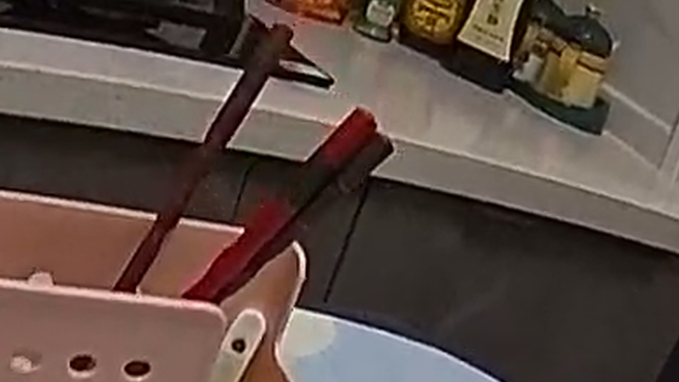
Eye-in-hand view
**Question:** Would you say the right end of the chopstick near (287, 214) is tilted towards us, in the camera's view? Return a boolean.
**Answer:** true

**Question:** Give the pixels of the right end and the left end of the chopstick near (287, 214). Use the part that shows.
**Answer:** (380, 124) and (193, 305)

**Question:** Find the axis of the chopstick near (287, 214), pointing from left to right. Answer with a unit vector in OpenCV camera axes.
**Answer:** x=0.72, y=-0.69, z=-0.13

